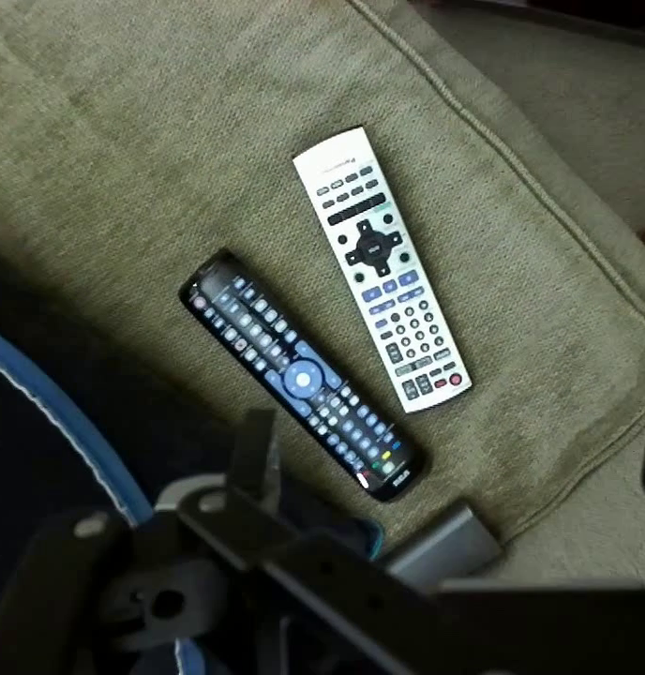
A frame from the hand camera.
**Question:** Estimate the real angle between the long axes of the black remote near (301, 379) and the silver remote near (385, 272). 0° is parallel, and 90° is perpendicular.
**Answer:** 19°

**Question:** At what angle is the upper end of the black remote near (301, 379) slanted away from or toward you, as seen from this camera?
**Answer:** toward by 6°

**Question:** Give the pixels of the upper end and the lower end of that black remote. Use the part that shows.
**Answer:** (197, 269) and (405, 489)

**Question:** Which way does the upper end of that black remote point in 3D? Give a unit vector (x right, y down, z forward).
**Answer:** x=-0.68, y=-0.73, z=-0.07

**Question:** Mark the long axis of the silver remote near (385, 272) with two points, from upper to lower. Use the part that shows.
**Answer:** (326, 139) and (442, 402)

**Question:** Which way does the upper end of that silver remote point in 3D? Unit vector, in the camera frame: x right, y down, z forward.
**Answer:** x=-0.42, y=-0.89, z=-0.17

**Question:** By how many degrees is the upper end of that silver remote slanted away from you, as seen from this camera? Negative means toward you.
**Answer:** -7

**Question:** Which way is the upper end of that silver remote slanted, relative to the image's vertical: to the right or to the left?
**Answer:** left

